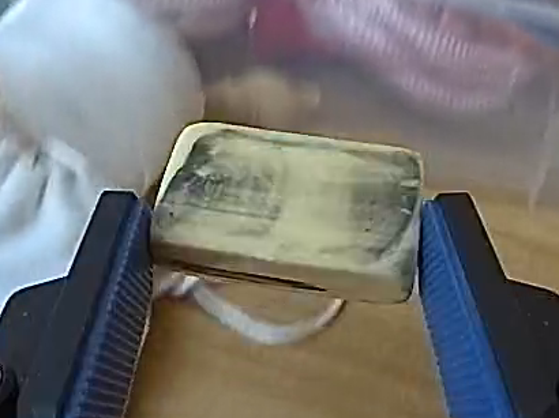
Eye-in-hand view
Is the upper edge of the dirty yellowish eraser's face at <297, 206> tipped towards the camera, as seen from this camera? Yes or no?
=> No
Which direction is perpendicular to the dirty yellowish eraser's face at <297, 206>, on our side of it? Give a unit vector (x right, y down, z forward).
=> (-0.01, -0.51, -0.86)
